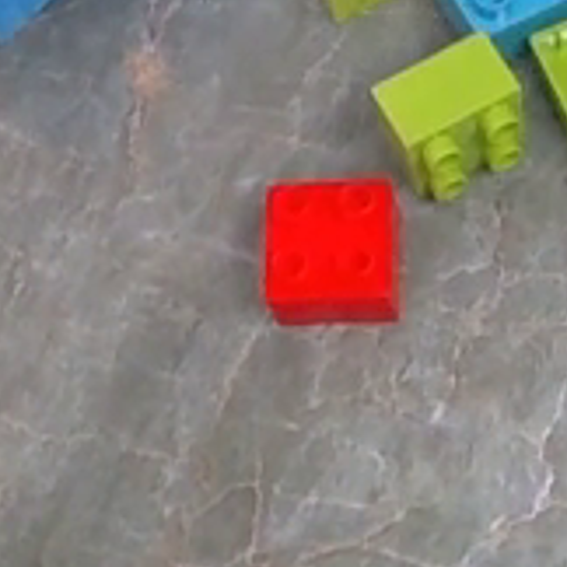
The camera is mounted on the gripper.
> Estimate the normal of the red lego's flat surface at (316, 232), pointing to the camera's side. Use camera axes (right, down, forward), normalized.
x=-0.18, y=-0.28, z=-0.94
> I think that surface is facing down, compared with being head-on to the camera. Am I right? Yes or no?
No.
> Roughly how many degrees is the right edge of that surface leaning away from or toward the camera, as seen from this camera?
10° toward.
